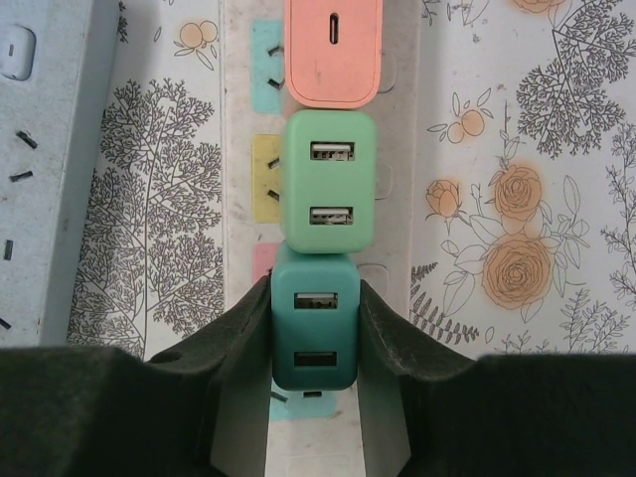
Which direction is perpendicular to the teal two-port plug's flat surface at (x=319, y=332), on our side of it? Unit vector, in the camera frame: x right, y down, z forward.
(0.07, 0.14, -0.99)

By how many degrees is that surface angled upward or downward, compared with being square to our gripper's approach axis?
up by 42 degrees

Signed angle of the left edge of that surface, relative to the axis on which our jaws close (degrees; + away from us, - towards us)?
-4

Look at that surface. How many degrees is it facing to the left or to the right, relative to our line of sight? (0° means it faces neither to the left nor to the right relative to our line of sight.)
right by 4 degrees

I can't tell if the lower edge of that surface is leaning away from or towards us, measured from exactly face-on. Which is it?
away

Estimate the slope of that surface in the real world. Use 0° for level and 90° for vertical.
3 degrees

